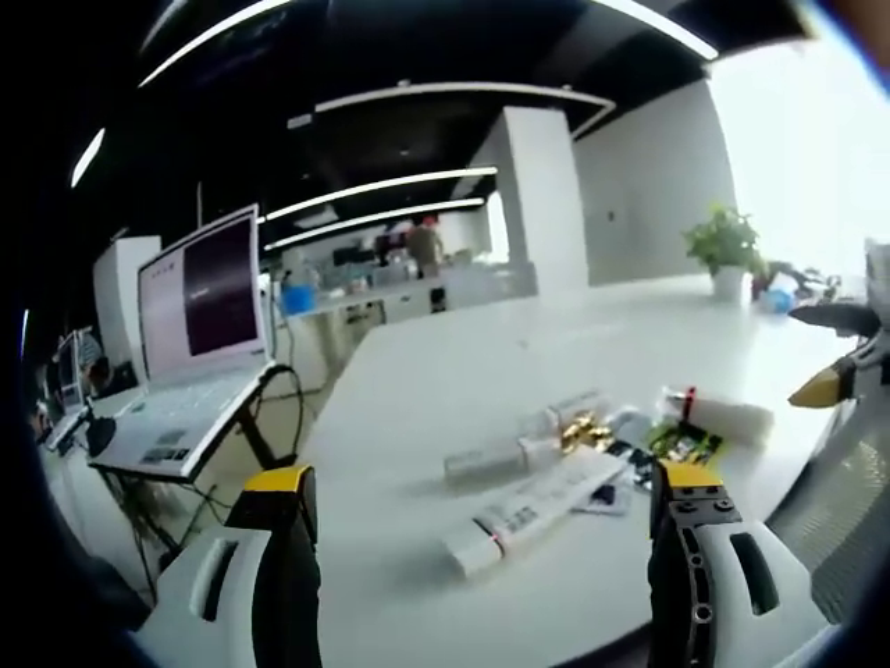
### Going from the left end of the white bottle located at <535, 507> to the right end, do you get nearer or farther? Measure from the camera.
farther

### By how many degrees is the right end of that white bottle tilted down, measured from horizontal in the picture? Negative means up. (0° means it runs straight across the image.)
-35

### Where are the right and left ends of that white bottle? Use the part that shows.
<610, 446> and <453, 557>

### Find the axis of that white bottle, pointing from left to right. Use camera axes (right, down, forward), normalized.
[0.86, -0.21, 0.46]

